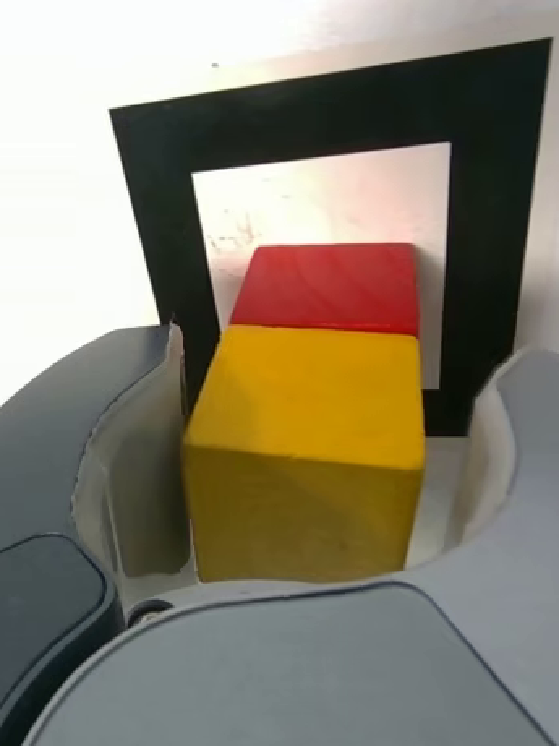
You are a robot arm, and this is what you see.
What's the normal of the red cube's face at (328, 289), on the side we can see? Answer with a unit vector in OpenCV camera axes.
(-0.03, -0.80, -0.60)

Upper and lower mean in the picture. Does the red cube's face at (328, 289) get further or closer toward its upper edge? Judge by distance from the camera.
Further.

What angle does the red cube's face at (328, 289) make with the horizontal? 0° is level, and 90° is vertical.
88°.

